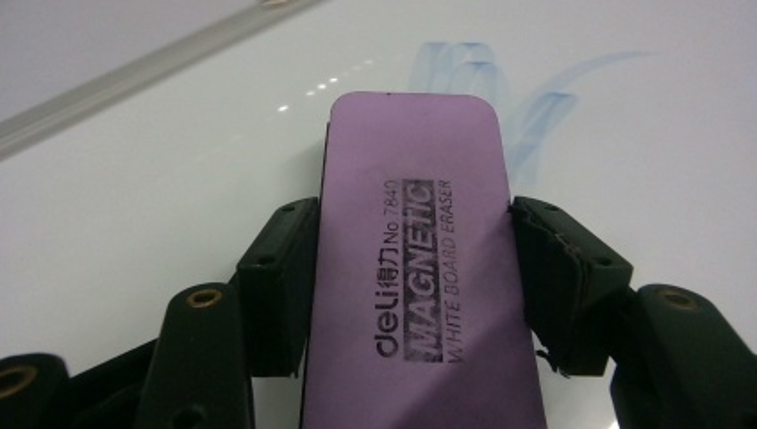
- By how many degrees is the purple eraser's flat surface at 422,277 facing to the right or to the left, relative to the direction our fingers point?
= 2° to the right
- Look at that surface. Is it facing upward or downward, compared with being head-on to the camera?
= Upward
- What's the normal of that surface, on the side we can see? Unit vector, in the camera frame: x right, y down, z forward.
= [0.03, -0.43, -0.90]
